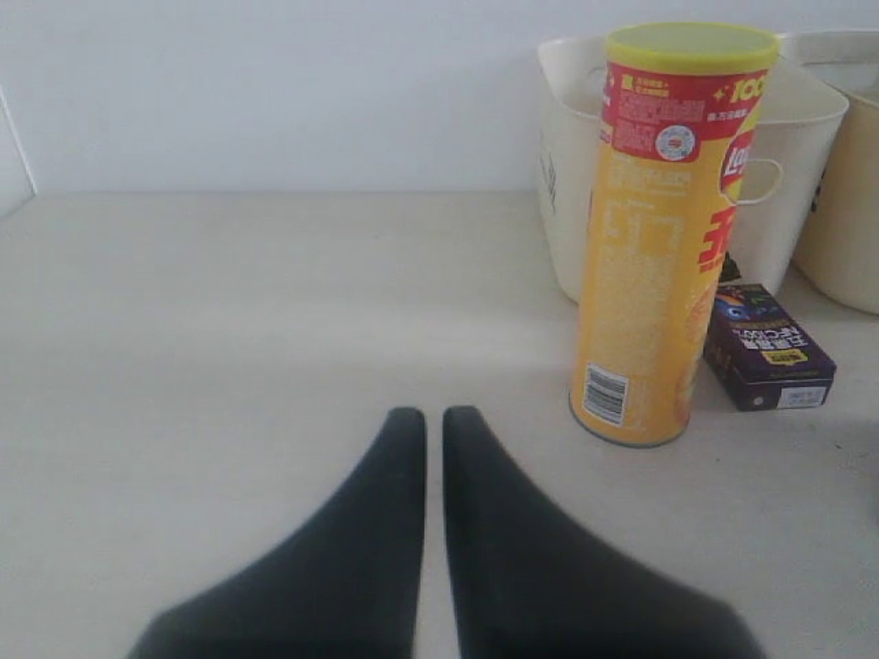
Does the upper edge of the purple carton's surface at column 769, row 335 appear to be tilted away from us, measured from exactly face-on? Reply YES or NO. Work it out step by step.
Normal (right, down, forward): x=-0.03, y=-0.80, z=-0.59
Result: YES
